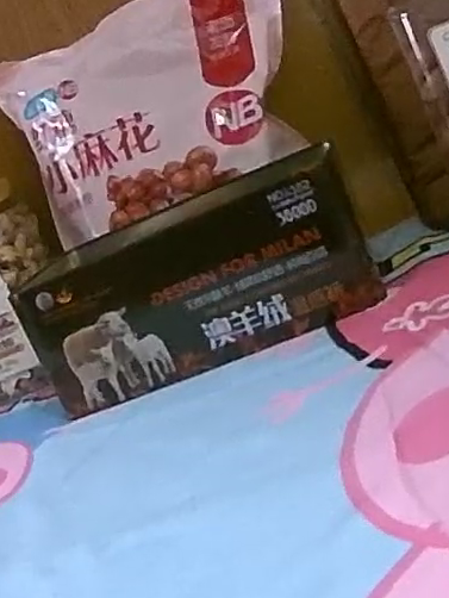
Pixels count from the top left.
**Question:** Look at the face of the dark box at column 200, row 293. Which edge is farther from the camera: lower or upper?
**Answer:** the lower edge

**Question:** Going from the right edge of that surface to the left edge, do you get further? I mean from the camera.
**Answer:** yep

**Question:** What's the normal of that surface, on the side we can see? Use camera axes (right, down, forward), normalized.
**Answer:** (-0.13, 0.27, -0.95)

